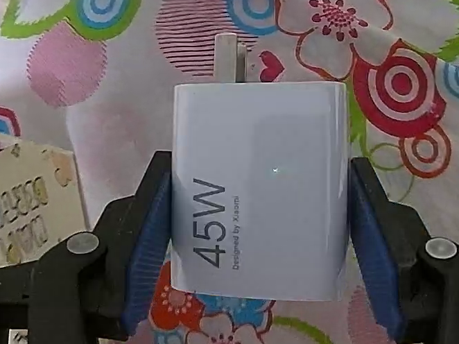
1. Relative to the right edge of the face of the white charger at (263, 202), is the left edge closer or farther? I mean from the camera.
farther
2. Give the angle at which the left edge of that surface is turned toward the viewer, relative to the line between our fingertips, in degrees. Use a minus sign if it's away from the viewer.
-12
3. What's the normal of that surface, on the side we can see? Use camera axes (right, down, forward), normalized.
(-0.26, 0.00, -0.96)
